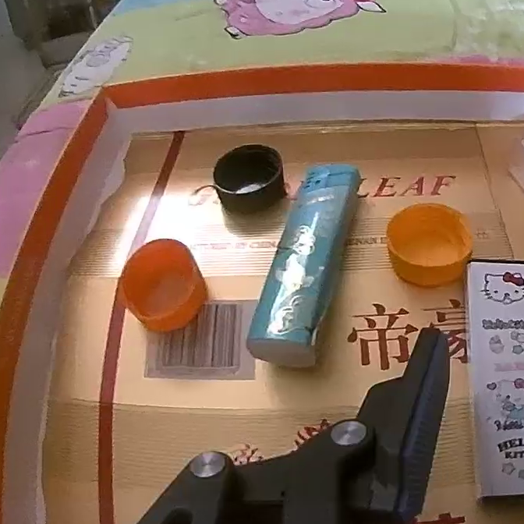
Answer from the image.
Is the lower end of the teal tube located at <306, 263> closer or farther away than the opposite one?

Closer.

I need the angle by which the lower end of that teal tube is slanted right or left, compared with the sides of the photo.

Left by 16°.

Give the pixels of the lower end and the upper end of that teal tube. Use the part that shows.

<279, 366> and <339, 160>

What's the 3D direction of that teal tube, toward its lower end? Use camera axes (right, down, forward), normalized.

[-0.30, 0.76, -0.58]

